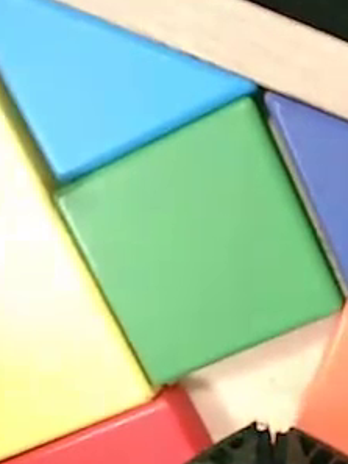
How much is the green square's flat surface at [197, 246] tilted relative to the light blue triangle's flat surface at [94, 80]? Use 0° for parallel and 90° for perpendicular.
1 degree
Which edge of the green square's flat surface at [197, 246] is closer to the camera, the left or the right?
right
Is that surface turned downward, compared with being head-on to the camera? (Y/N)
Y
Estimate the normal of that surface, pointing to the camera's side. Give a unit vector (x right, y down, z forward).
x=-0.25, y=0.16, z=-0.96
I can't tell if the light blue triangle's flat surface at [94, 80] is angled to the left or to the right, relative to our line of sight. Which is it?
left
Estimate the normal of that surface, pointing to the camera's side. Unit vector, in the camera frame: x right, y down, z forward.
x=-0.27, y=0.17, z=-0.95
